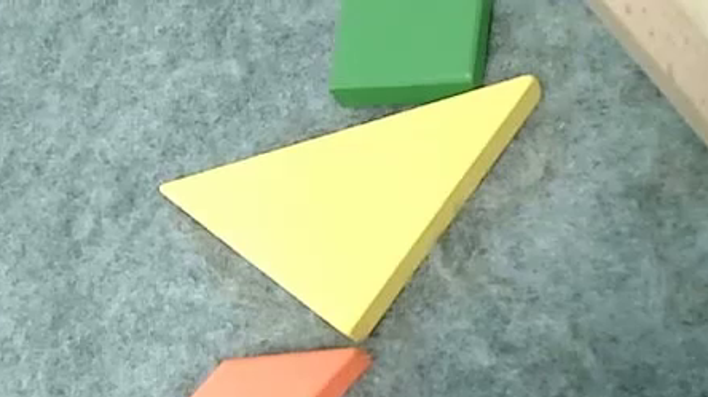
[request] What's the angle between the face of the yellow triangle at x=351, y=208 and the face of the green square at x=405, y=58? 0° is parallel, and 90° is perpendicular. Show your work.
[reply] Normal (right, down, forward): (-0.42, -0.40, -0.82)
Other normal: (-0.42, -0.41, -0.81)
Result: 1°
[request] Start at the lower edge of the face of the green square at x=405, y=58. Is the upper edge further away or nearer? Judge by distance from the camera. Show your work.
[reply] Normal (right, down, forward): (-0.42, -0.41, -0.81)
Result: further away
